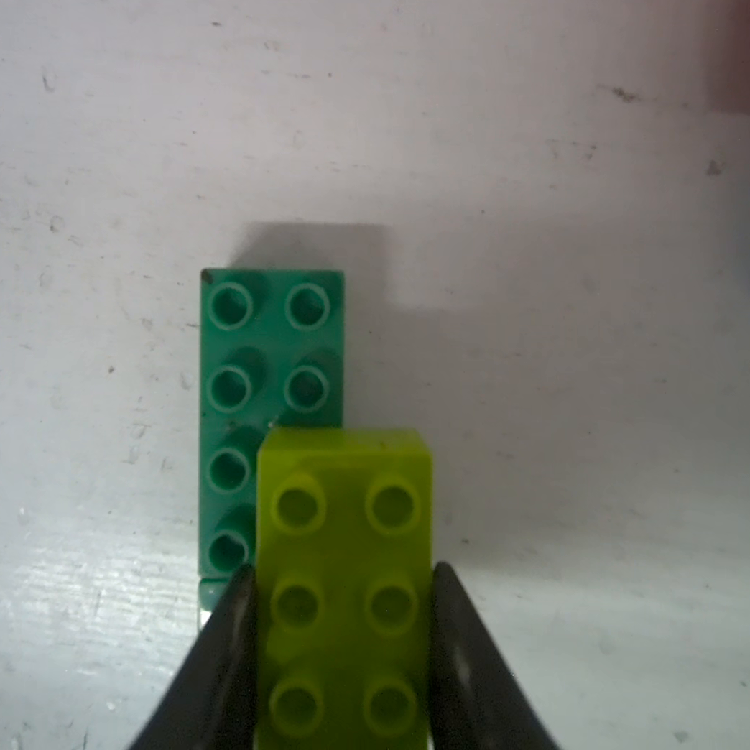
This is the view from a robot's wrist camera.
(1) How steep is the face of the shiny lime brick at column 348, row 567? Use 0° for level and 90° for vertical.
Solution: 8°.
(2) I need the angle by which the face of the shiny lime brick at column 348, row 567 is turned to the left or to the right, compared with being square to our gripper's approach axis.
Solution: Right by 4°.
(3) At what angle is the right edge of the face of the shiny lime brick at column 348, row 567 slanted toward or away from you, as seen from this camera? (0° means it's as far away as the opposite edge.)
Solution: Away by 4°.
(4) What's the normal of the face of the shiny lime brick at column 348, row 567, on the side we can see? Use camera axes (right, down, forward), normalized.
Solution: [0.12, 0.02, -0.99]
